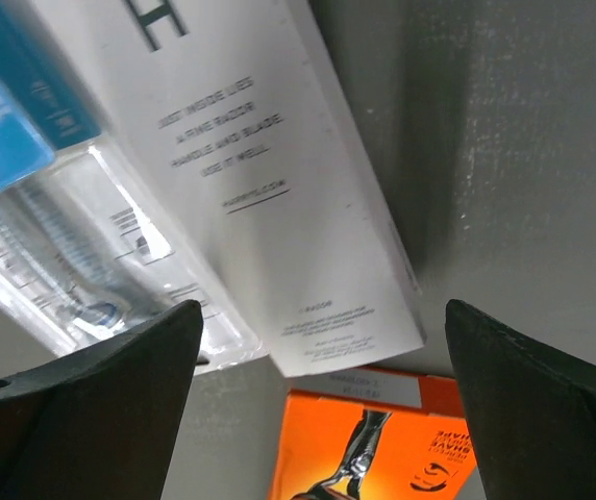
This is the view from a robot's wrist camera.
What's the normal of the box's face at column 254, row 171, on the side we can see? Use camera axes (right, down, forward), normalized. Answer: (-0.17, 0.53, -0.83)
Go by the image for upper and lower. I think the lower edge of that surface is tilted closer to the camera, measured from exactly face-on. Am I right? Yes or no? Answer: no
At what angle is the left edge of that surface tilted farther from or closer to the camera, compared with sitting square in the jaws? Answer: farther by 6 degrees
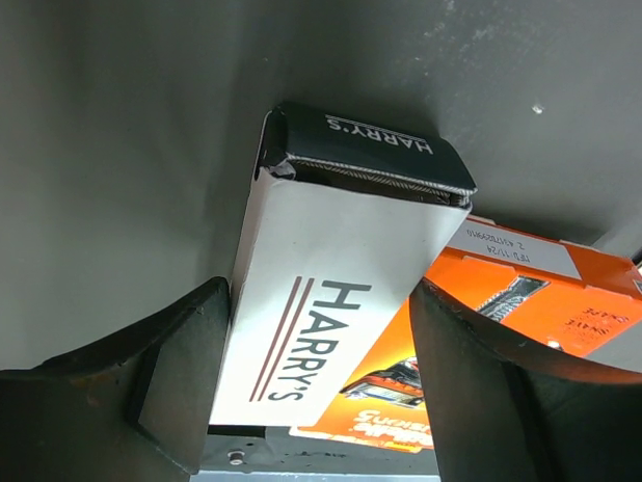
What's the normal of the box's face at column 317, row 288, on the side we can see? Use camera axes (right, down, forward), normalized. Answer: (0.10, 0.72, -0.68)
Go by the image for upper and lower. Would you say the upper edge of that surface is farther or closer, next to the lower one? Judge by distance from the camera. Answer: closer
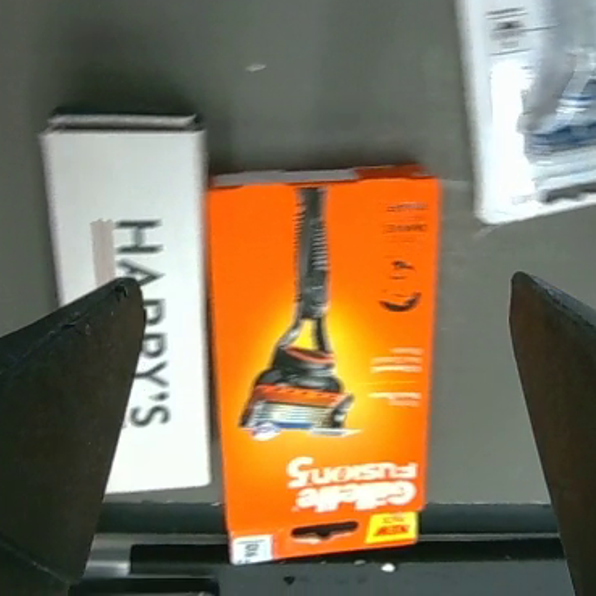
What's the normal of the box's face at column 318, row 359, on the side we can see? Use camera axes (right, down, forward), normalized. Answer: (0.11, 0.43, -0.90)
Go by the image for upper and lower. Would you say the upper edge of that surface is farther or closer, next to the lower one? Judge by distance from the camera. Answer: closer
